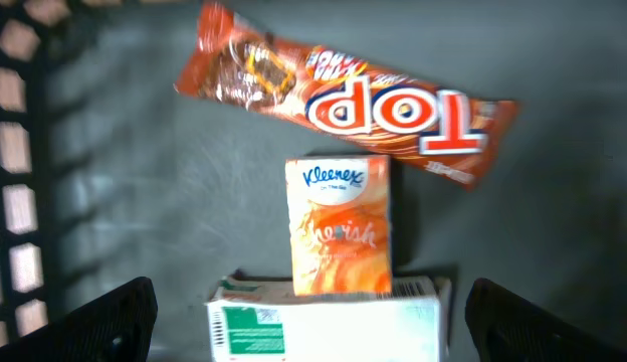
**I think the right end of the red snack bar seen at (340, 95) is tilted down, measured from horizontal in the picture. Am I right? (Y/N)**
Y

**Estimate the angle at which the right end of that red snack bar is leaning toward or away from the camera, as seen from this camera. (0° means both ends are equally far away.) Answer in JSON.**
{"direction": "toward", "degrees": 4}

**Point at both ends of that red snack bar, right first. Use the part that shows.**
(498, 149) and (184, 43)

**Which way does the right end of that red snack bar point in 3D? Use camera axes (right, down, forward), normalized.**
[0.94, 0.34, -0.05]

